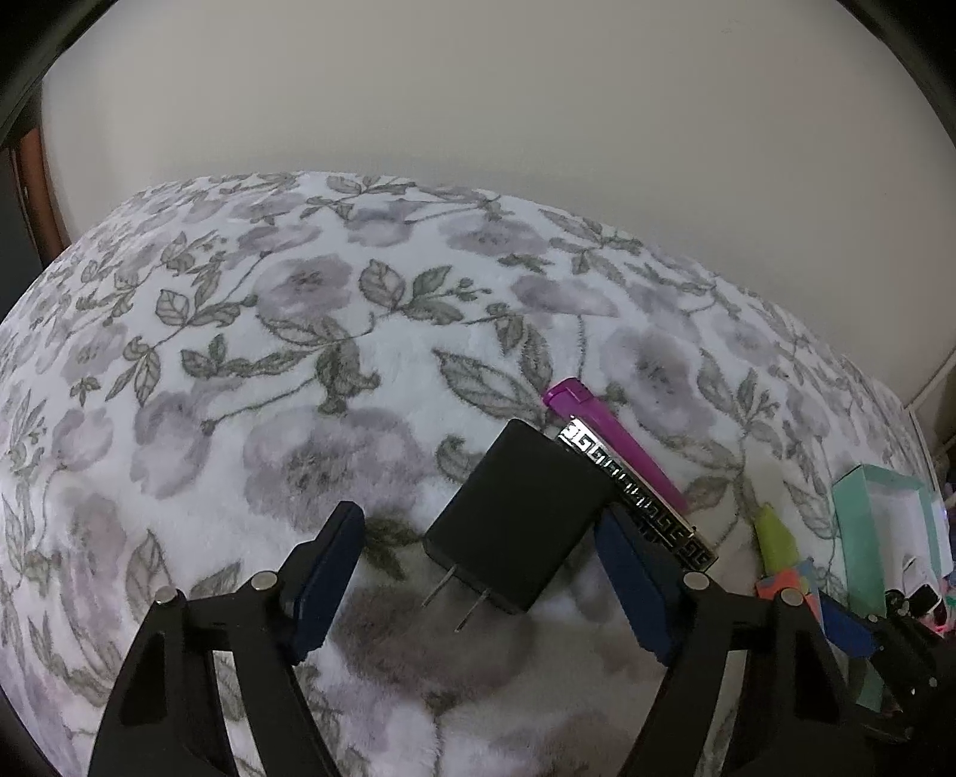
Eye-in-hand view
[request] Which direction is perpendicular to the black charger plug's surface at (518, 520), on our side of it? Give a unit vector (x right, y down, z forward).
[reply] [0.05, -0.55, -0.83]
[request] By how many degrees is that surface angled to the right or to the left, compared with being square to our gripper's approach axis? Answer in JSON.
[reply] {"direction": "right", "degrees": 3}
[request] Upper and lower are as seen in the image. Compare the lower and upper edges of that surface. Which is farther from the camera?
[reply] upper
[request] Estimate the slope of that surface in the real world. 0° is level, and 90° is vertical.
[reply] 7°
